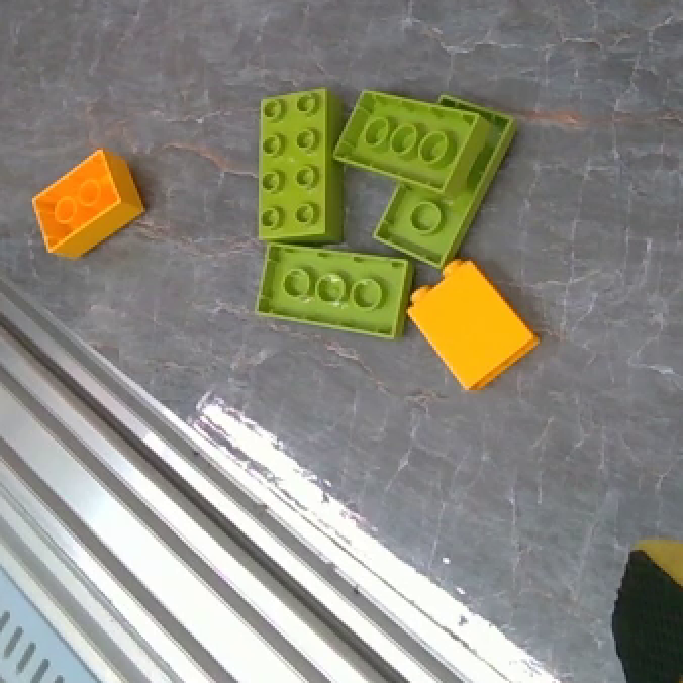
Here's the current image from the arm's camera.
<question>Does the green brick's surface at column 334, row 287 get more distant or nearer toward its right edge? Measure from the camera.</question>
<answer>nearer</answer>
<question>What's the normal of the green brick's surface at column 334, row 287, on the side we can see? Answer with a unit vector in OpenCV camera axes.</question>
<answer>x=-0.39, y=-0.06, z=-0.92</answer>
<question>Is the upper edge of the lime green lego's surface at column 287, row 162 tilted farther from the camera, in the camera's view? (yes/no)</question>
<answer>yes</answer>
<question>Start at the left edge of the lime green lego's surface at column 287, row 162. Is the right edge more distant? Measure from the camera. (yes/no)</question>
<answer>no</answer>
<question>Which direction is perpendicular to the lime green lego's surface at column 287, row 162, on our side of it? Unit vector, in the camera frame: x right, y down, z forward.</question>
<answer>x=-0.39, y=-0.09, z=-0.92</answer>
